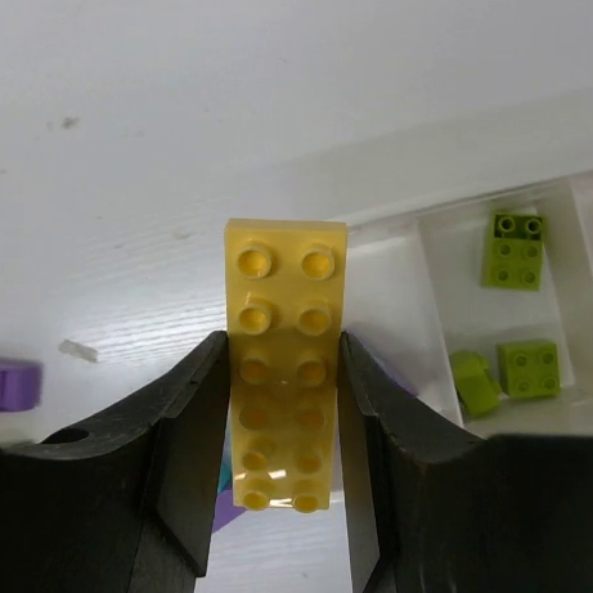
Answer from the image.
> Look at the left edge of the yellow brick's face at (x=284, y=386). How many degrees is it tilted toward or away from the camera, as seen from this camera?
1° away from the camera
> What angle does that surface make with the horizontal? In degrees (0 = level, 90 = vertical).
20°
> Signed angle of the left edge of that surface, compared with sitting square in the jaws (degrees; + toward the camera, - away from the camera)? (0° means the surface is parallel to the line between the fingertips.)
1
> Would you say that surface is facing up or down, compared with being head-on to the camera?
down
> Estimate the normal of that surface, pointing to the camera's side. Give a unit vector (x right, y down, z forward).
[0.00, 0.37, -0.93]
